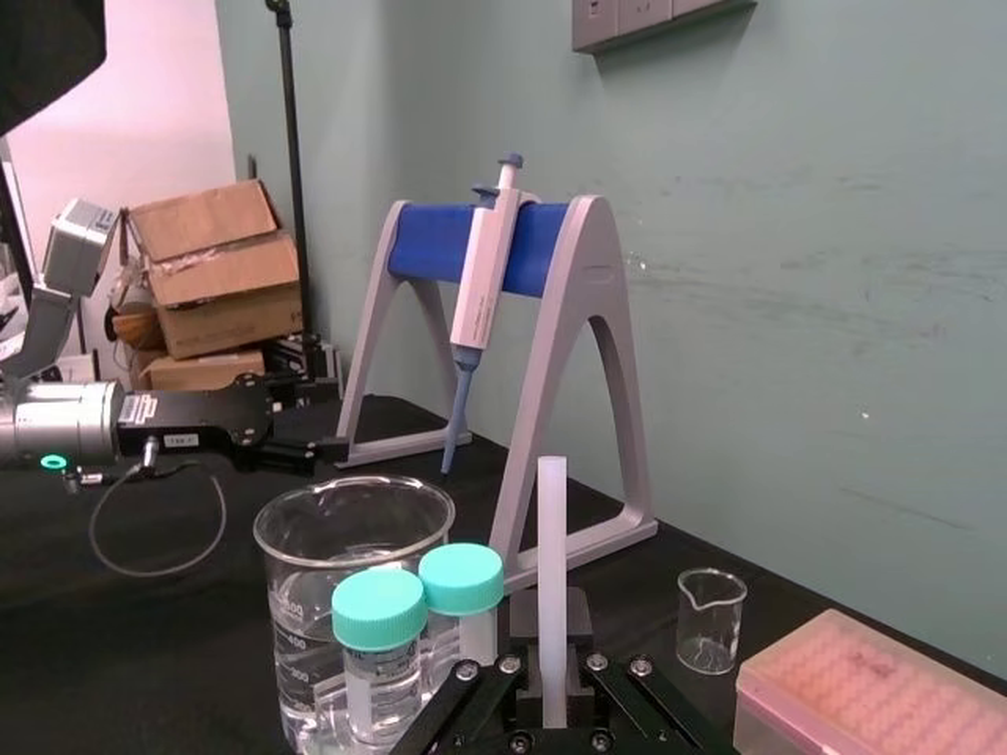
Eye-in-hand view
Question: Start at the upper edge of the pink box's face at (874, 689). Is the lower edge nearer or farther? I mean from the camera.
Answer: Nearer

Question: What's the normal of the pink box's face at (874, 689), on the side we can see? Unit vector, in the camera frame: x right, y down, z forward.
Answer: (0.00, -0.96, -0.28)

